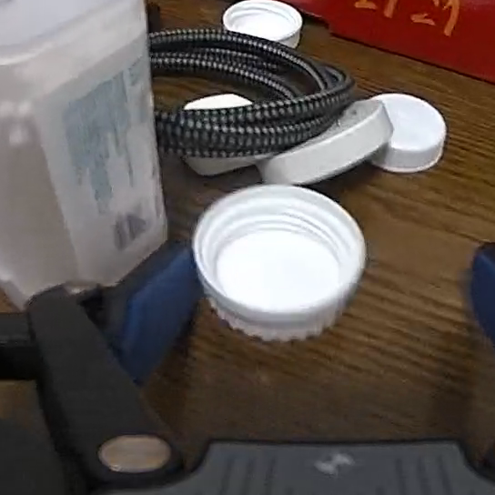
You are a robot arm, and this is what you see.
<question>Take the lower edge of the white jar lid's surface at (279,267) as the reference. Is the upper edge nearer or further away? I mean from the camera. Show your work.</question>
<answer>Normal (right, down, forward): (0.00, 0.20, -0.98)
Result: nearer</answer>
